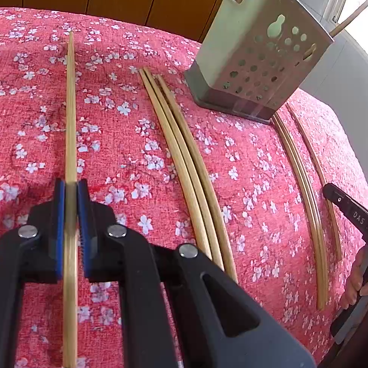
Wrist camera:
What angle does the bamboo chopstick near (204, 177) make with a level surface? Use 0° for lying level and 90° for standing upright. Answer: 1 degree
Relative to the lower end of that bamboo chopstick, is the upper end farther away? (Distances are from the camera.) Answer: Yes
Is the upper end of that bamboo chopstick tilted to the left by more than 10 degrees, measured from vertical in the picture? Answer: Yes
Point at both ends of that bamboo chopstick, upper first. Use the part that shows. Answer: (158, 74) and (232, 284)
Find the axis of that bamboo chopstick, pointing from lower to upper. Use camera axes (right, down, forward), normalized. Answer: x=-0.32, y=-0.89, z=0.32
